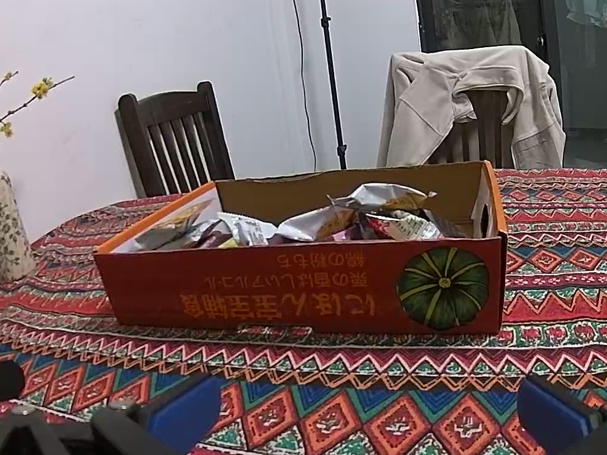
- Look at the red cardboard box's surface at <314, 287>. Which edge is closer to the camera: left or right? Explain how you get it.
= Normal (right, down, forward): x=-0.31, y=0.39, z=-0.87
Result: right
